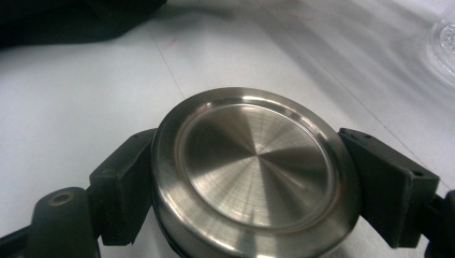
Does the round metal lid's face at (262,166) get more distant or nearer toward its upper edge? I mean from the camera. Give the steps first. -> Normal (right, down, forward): x=0.06, y=-0.56, z=-0.82
Result: more distant
